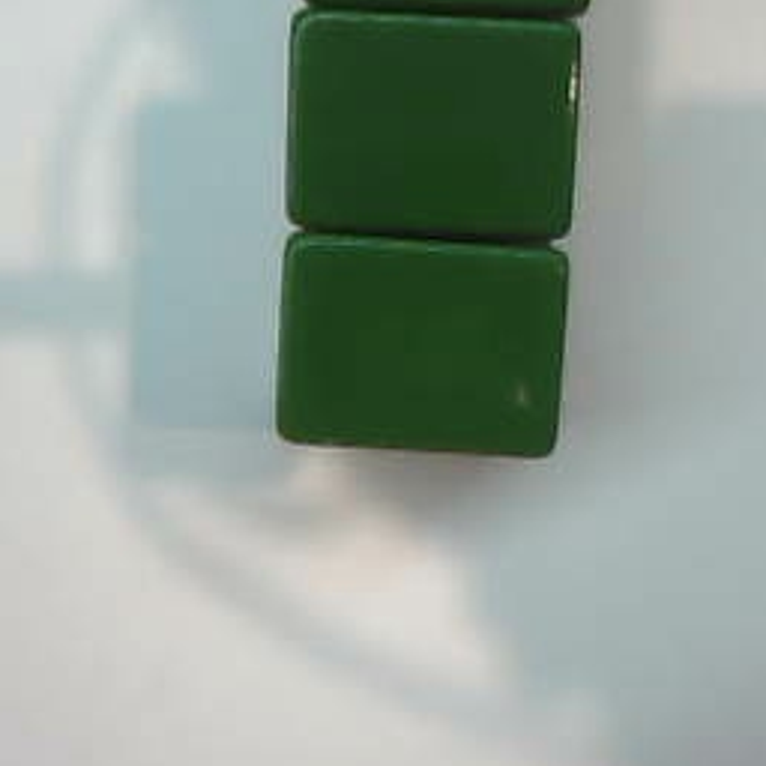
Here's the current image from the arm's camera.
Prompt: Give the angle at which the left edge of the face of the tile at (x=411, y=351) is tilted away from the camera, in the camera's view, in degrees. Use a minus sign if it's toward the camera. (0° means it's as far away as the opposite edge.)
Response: 2

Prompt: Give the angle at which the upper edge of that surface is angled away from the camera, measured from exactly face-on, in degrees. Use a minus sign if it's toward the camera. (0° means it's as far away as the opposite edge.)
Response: -7

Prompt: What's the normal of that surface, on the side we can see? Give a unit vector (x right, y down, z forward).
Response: [-0.05, 0.15, -0.99]

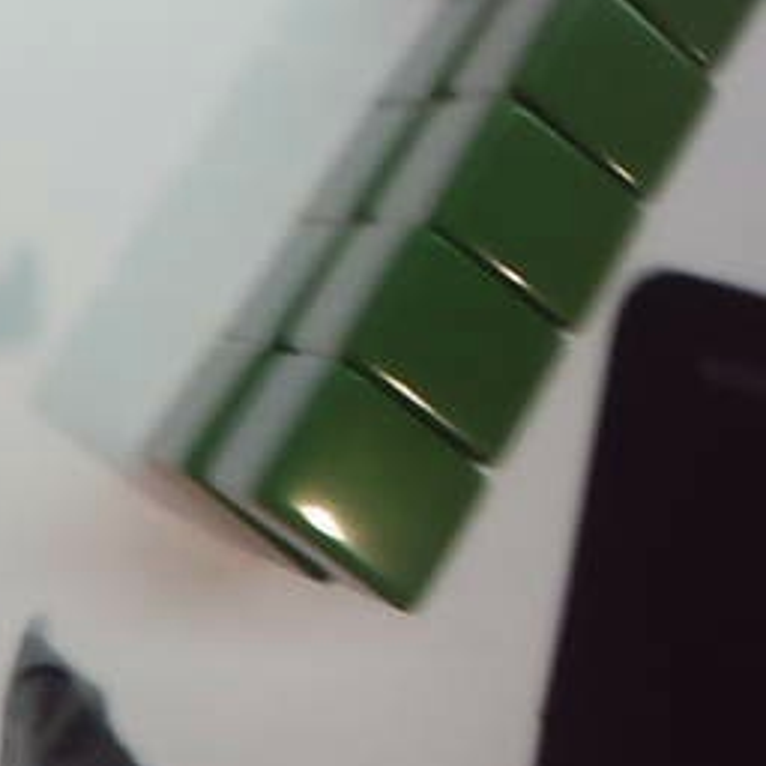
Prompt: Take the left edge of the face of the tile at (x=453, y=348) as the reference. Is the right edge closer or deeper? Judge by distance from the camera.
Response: deeper

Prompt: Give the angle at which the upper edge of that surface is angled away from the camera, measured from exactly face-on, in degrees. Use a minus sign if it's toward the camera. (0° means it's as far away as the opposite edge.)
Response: -7

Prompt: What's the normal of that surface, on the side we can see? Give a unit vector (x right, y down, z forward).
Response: [0.62, 0.11, -0.78]

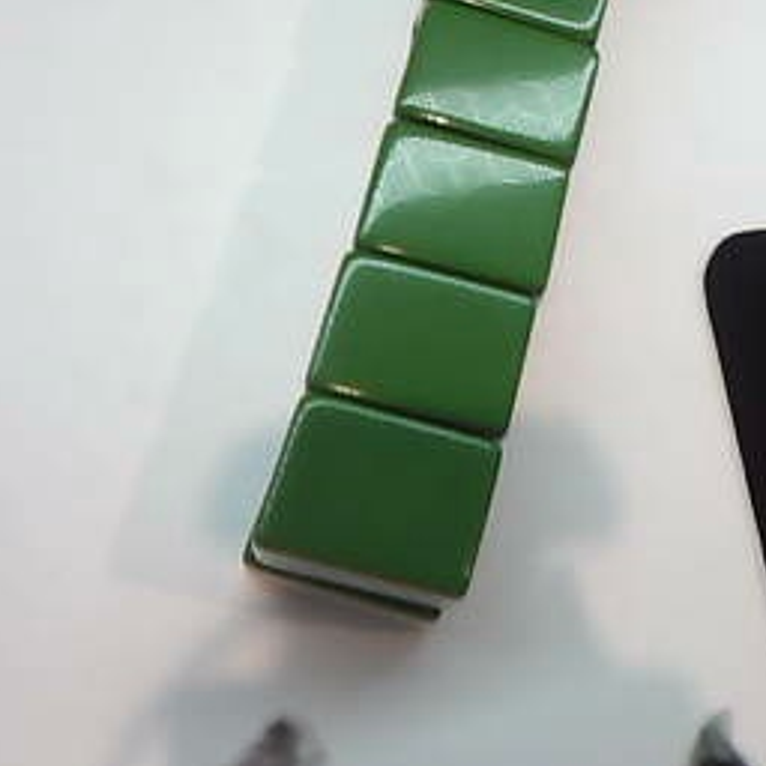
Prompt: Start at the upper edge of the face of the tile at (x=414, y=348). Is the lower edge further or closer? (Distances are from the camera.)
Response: closer

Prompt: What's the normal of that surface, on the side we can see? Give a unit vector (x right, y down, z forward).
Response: [0.06, -0.30, -0.95]

